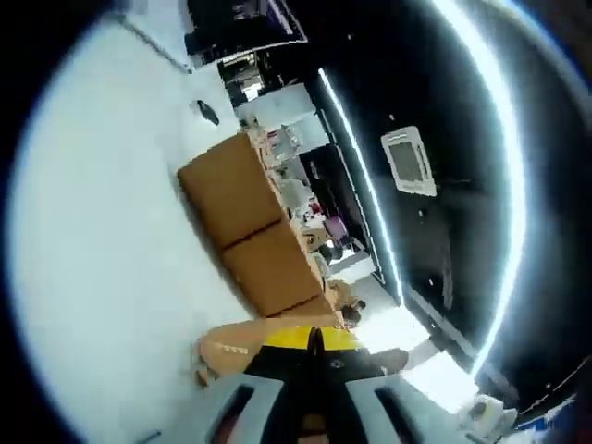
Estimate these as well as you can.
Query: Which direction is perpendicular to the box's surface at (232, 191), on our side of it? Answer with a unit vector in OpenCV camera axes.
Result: (0.08, 0.25, -0.97)
